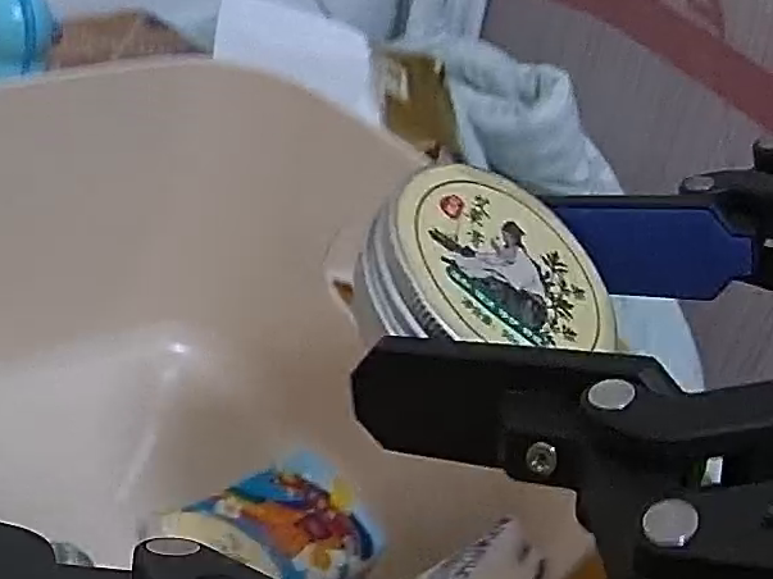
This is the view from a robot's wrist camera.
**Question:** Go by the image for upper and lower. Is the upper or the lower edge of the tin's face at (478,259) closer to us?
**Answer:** the lower edge

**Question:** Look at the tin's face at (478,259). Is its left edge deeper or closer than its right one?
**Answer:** closer

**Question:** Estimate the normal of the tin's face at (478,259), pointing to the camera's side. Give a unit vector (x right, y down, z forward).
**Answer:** x=0.45, y=-0.59, z=-0.67

